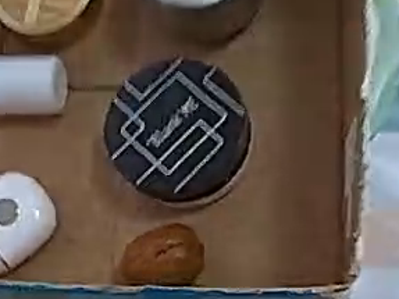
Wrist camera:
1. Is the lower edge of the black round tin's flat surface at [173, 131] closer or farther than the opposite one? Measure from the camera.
closer
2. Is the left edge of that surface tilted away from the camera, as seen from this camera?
yes
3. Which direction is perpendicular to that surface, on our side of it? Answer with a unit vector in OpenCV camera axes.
[-0.20, -0.35, -0.92]
